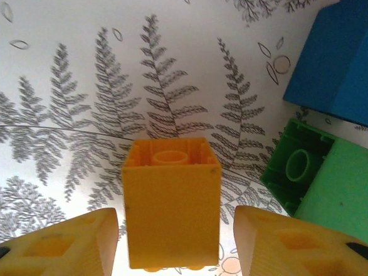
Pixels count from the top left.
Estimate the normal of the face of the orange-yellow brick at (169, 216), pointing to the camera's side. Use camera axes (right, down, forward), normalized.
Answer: [0.05, 0.23, -0.97]
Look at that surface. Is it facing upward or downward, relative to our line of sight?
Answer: Down
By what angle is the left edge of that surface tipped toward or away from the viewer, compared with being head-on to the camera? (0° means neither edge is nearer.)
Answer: 0 degrees
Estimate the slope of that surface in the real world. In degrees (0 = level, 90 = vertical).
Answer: 3 degrees
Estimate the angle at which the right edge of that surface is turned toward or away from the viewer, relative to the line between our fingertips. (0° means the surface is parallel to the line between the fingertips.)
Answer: 0 degrees
